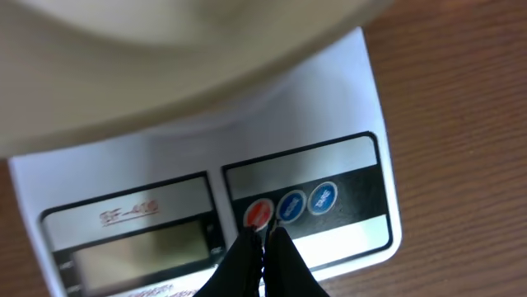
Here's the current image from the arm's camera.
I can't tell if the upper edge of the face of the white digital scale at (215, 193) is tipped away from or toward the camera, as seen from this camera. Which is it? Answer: Toward the camera
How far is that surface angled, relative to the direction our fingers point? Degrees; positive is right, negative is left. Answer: 7
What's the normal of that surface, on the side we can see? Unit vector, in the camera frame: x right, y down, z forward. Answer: (0.11, 0.09, -0.99)
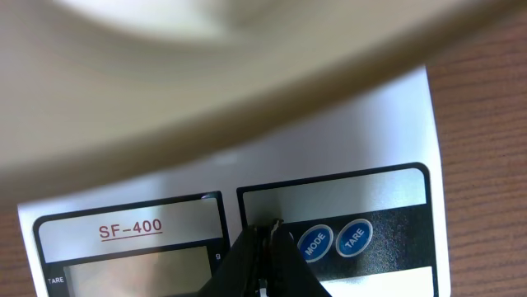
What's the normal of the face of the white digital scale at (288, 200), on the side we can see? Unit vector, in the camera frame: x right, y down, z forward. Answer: (0.00, 0.08, -1.00)
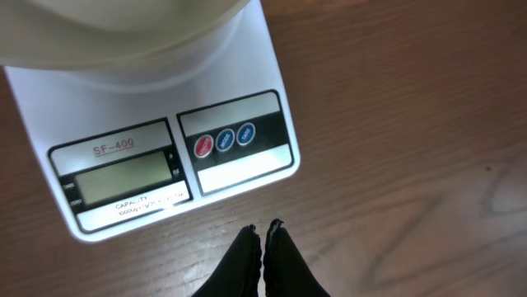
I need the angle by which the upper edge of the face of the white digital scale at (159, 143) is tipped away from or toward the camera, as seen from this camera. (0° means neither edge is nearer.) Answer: Toward the camera by 5 deg
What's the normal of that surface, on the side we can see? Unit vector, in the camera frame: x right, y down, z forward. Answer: (0.27, 0.11, -0.96)
